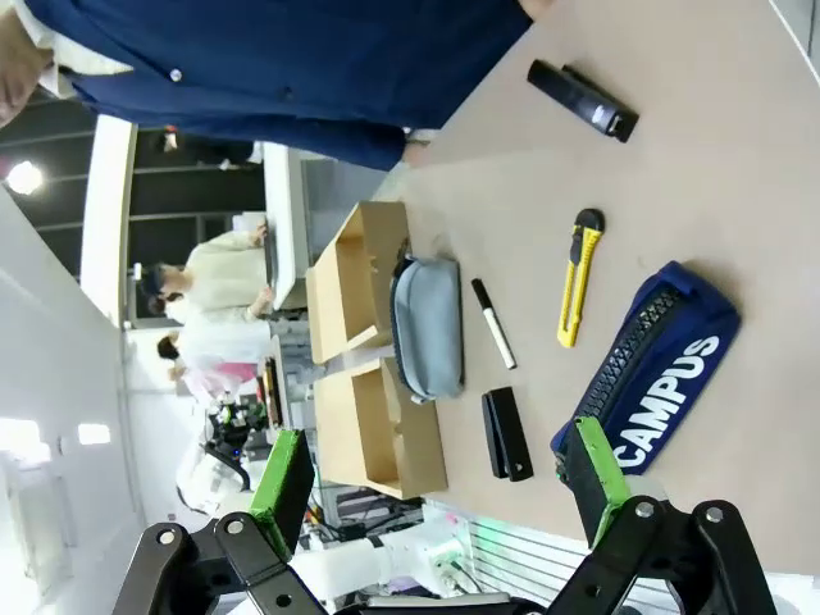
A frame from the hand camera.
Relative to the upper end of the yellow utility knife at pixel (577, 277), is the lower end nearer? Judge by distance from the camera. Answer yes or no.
No.
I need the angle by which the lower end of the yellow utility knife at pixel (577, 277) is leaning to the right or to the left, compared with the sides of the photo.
Left by 11 degrees.
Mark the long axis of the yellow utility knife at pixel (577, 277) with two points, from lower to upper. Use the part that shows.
(563, 346) and (590, 208)
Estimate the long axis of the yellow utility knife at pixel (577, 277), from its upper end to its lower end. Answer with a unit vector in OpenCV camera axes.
x=-0.06, y=0.91, z=0.41
